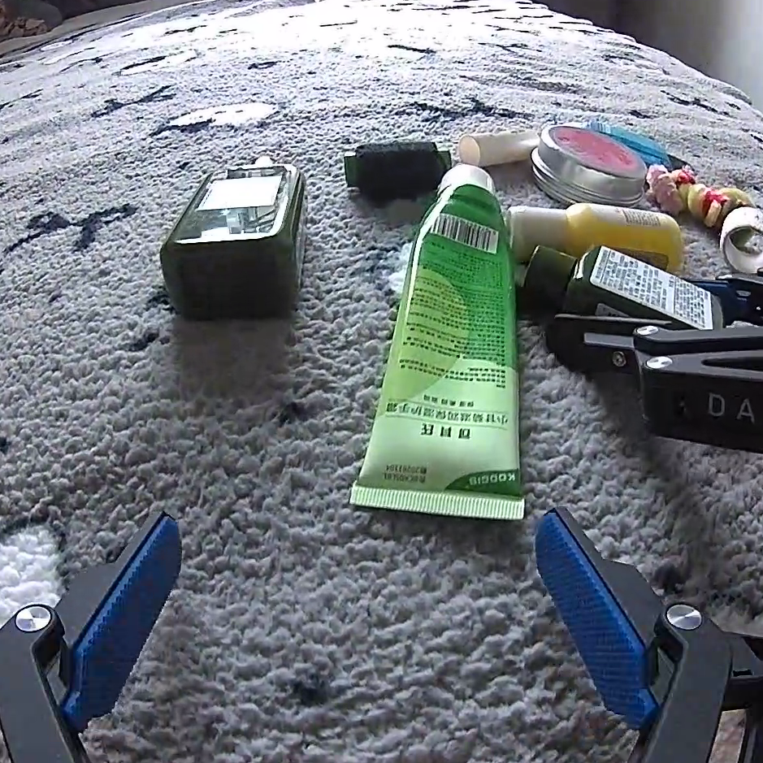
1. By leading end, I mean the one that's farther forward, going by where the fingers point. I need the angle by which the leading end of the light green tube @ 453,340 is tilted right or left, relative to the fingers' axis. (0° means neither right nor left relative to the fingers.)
Right by 15 degrees
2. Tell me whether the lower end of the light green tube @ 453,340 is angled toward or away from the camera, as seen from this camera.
Toward
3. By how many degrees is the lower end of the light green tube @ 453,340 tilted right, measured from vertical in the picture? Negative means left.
-7
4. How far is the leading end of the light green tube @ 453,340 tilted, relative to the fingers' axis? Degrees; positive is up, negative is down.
38
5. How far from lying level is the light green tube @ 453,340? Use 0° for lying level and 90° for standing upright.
2 degrees
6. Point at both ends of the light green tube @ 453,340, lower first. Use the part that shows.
429,514 and 469,165
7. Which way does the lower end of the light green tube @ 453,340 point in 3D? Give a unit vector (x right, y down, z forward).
[-0.18, 0.78, -0.60]
